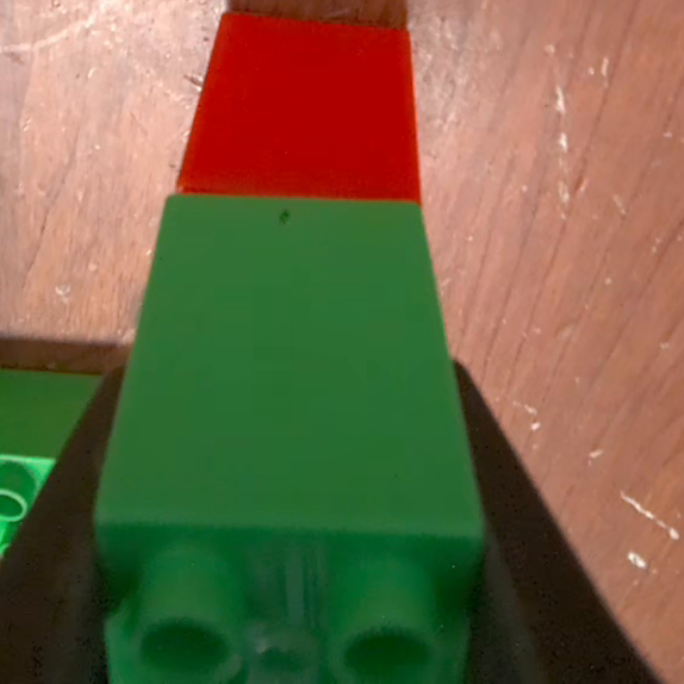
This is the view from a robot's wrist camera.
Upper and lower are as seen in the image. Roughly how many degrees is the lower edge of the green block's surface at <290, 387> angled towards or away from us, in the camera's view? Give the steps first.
Normal (right, down, forward): (0.07, -0.66, -0.75)
Result: Towards us by 39°.
